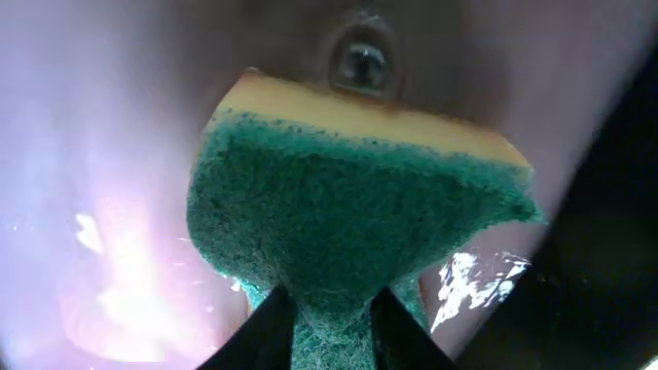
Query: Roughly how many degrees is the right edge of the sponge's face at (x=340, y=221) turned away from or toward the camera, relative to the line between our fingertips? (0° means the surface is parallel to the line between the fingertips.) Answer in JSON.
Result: {"direction": "toward", "degrees": 3}
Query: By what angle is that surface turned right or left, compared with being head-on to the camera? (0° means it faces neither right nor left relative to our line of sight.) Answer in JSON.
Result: {"direction": "left", "degrees": 2}
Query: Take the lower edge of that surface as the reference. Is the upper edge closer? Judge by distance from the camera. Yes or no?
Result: yes
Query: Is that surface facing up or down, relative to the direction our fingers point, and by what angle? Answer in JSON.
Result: {"direction": "down", "degrees": 5}
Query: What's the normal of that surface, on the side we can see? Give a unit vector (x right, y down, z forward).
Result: [-0.05, 0.52, -0.85]
